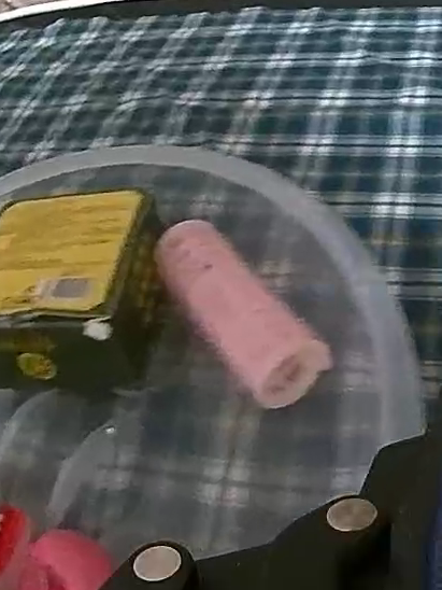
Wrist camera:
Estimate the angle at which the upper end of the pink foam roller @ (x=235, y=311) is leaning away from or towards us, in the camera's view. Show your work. Ends: upper (x=169, y=228); lower (x=306, y=392)
Axis, lower to upper (right, down, forward): (-0.50, -0.59, 0.63)
Result: 38 degrees away
